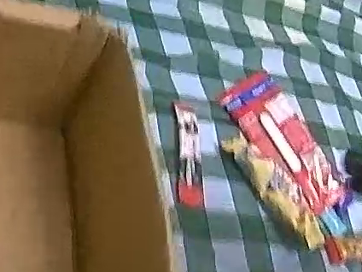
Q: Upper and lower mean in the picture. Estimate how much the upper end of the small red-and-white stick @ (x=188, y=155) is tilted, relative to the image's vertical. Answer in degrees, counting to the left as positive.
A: 2
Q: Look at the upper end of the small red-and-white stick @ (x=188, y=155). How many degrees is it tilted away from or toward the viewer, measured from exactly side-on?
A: 37° away
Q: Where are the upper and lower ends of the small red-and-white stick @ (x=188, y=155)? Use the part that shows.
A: (x=186, y=102) and (x=189, y=208)
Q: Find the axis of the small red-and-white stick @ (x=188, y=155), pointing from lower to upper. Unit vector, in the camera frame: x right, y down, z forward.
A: [-0.02, -0.79, 0.62]
